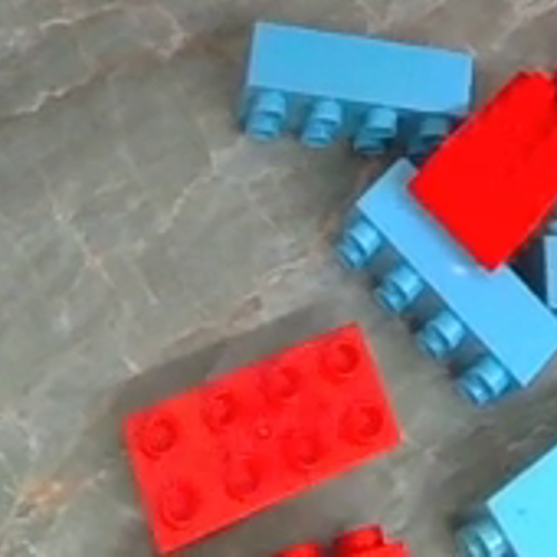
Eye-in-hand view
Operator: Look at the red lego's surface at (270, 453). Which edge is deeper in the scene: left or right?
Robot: the right edge
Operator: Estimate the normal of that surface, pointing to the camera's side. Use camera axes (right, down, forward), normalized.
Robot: [0.16, -0.21, -0.96]
